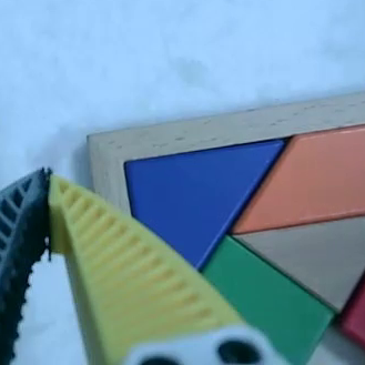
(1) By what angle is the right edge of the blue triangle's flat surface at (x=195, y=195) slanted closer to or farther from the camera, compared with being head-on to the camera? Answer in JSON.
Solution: {"direction": "farther", "degrees": 11}
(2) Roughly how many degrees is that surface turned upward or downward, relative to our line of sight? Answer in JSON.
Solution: {"direction": "up", "degrees": 5}
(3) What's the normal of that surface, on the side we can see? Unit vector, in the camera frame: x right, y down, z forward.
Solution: [0.17, -0.11, -0.98]
